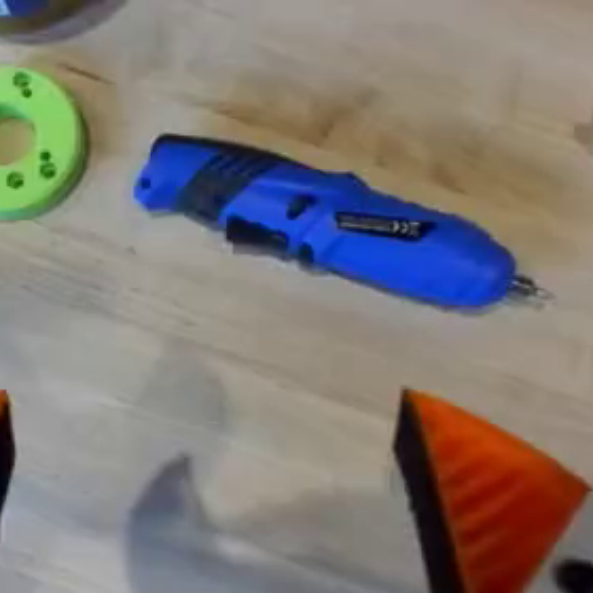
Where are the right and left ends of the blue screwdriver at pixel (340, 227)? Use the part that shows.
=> (547, 301) and (145, 157)
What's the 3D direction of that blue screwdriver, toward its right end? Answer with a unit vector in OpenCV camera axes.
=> x=0.93, y=0.36, z=-0.07
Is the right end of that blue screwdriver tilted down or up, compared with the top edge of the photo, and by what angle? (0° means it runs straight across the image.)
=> 20° down
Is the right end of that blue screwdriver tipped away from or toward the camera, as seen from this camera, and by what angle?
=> 3° toward the camera
